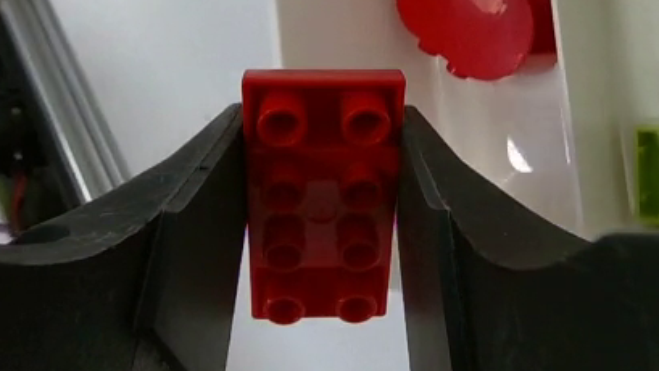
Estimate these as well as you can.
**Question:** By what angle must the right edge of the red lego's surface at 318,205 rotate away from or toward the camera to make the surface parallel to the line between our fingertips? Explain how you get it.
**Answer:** Normal (right, down, forward): (0.00, 0.51, -0.86)
Line between the fingertips: (1.00, 0.01, -0.03)
Result: turn it toward the camera by 2°

